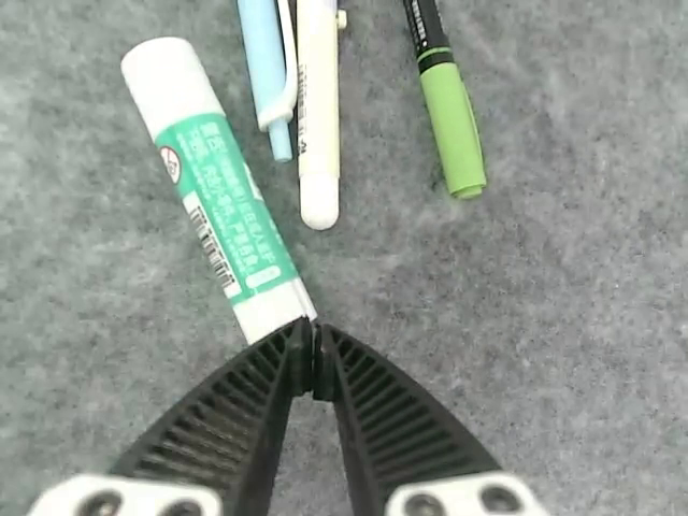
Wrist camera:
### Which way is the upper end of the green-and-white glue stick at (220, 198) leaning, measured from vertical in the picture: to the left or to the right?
left

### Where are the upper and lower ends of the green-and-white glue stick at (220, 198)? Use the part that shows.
(146, 41) and (284, 333)

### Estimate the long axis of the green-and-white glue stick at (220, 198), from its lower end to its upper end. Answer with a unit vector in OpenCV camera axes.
(-0.43, -0.90, 0.03)

